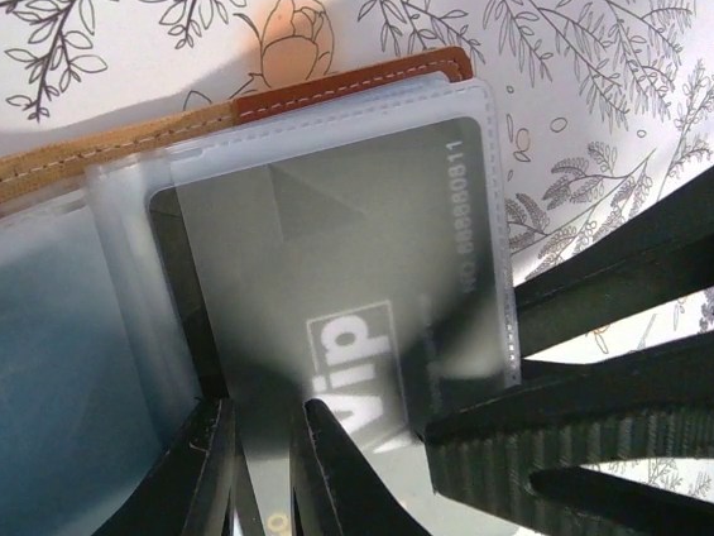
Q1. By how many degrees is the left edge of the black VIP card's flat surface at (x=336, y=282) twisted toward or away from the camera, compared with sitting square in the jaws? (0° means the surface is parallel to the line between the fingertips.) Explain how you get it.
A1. Normal (right, down, forward): x=0.31, y=0.33, z=-0.89
Line between the fingertips: x=0.99, y=-0.02, z=0.16
Result: Toward the camera by 9 degrees.

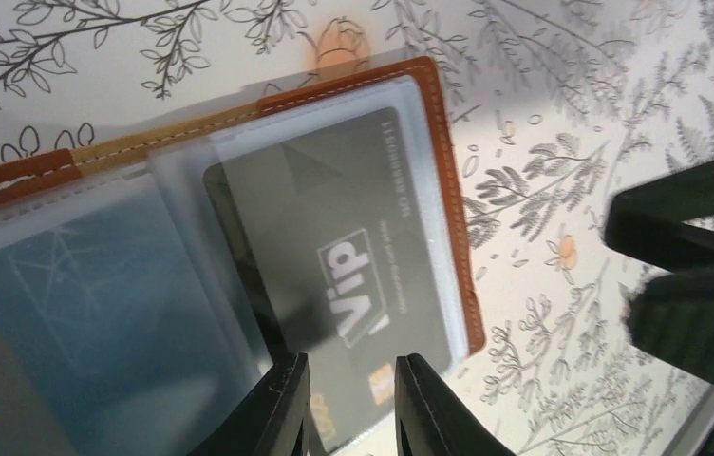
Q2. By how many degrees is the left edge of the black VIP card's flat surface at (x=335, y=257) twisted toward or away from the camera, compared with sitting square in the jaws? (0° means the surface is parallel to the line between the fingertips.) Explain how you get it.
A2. Normal (right, down, forward): x=0.55, y=0.14, z=-0.83
Line between the fingertips: x=1.00, y=-0.01, z=0.00
Result: Toward the camera by 33 degrees.

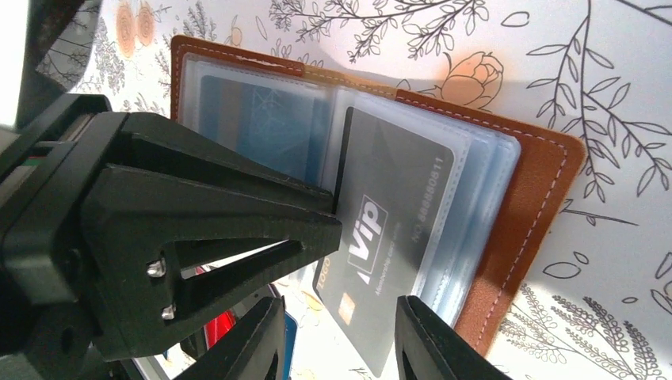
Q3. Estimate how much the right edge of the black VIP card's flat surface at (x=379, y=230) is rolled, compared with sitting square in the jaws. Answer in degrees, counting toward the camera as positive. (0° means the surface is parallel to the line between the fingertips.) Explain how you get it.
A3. Normal (right, down, forward): x=-0.78, y=0.08, z=-0.62
Line between the fingertips: x=1.00, y=-0.01, z=-0.04
Result: 49

